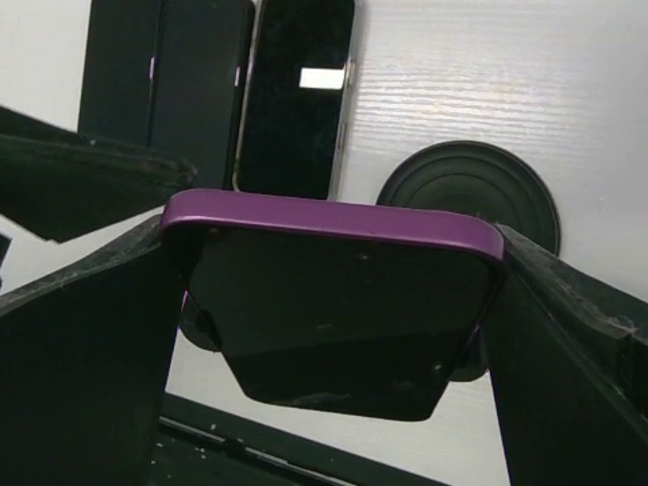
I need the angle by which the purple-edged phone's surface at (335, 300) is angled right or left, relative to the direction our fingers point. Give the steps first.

Normal (right, down, forward): (-0.13, 0.85, -0.50)
Fingers: (0.02, -0.85, 0.53)
Result: 6 degrees left

